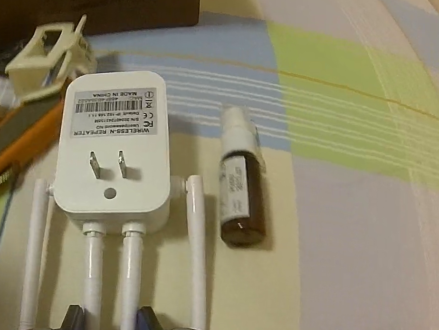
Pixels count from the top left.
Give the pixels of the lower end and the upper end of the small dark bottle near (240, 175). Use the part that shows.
(242, 246) and (235, 105)
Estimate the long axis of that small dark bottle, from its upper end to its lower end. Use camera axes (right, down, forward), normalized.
(0.00, 0.79, -0.62)
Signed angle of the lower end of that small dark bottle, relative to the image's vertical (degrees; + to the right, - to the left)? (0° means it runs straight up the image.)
3
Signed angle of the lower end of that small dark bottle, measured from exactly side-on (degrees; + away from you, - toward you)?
-38
